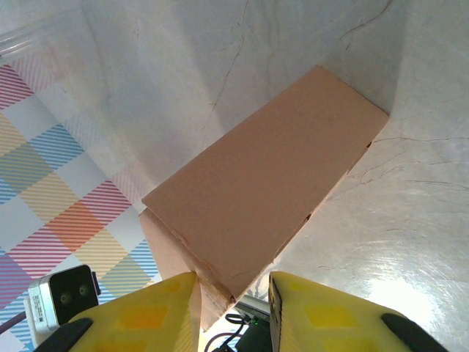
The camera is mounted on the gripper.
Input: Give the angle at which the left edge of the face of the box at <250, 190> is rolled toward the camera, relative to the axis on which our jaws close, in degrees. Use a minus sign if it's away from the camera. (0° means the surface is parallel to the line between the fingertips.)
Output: 9
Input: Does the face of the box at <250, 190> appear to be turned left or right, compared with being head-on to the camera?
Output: Right
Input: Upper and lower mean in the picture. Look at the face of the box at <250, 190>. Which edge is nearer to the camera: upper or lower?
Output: The lower edge
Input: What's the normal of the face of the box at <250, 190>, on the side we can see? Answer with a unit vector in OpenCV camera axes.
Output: x=0.14, y=-0.48, z=-0.87
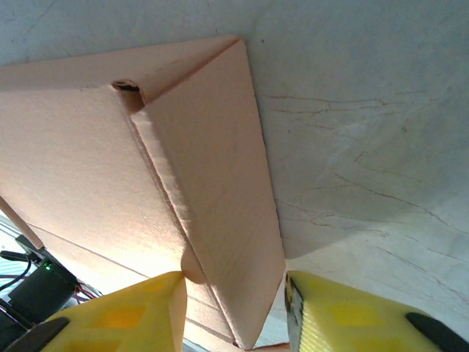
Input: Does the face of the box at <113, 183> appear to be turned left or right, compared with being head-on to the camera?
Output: Left
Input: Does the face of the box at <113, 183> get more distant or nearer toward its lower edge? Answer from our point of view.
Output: More distant
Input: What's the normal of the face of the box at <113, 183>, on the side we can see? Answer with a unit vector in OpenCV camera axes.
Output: x=-0.47, y=0.60, z=-0.65
